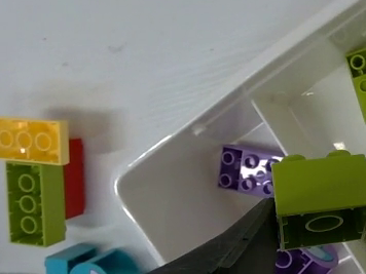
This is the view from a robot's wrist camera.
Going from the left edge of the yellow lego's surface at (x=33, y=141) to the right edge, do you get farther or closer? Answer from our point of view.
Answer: closer
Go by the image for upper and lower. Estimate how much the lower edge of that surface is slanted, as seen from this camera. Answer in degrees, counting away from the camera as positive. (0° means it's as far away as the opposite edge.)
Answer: 5
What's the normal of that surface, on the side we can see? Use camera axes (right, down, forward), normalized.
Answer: [-0.48, 0.04, -0.87]
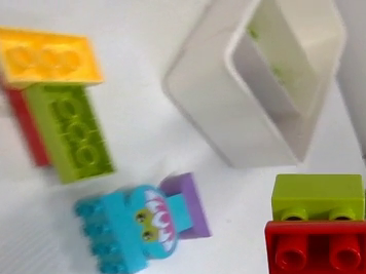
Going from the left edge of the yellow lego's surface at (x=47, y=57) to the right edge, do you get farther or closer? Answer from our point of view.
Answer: farther
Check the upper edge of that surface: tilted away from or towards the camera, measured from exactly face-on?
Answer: away
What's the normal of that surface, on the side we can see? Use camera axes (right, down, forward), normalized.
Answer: [0.64, -0.29, -0.71]
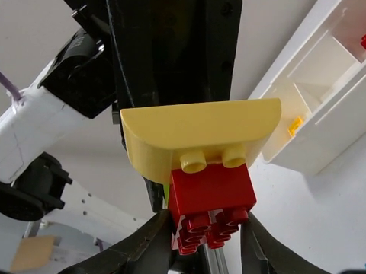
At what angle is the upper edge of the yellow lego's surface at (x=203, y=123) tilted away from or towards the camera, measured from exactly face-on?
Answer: 31 degrees away
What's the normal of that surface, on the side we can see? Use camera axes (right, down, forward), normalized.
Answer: [0.08, -0.47, -0.88]
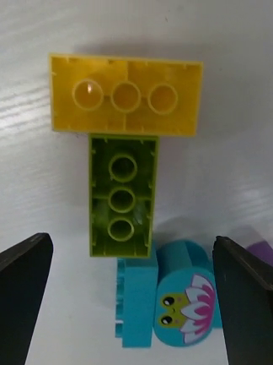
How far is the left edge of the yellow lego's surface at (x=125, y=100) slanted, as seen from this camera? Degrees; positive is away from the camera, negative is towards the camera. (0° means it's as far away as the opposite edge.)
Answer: -1
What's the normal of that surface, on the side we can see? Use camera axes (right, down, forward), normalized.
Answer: [0.05, 0.31, -0.95]
